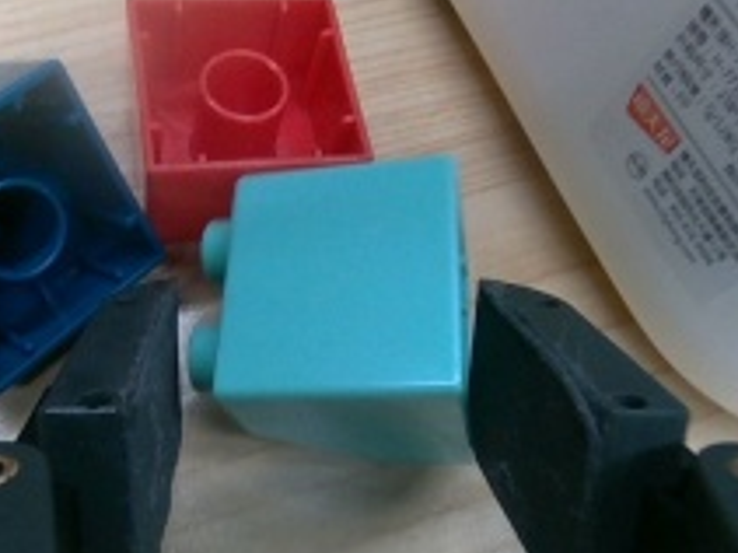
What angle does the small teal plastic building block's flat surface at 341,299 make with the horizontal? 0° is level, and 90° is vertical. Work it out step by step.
Normal (right, down, forward): x=-0.07, y=-0.43, z=-0.90
Up: x=0.27, y=-0.44, z=-0.86
Result: 20 deg

